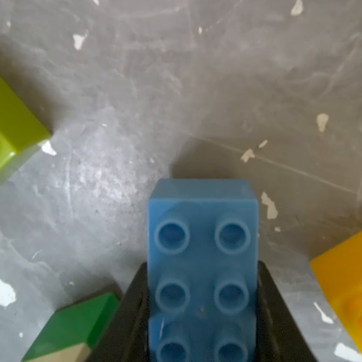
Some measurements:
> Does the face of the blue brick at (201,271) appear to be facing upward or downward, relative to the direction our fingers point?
up
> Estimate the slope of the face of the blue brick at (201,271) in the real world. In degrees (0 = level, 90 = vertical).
14 degrees
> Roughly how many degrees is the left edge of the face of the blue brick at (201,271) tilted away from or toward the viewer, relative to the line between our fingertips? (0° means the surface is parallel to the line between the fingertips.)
1 degree toward
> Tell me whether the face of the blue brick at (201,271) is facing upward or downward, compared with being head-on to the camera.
down
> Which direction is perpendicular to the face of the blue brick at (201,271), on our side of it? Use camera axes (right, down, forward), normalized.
(-0.06, 0.15, -0.99)
